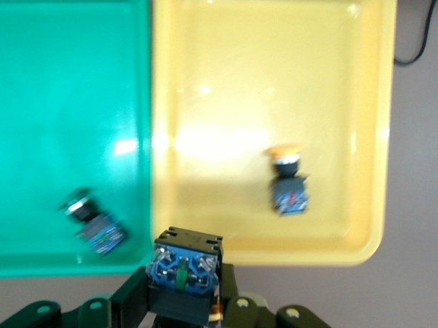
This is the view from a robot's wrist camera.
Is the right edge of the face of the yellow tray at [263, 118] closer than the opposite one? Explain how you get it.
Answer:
Normal (right, down, forward): (0.08, 0.01, -1.00)
Result: No
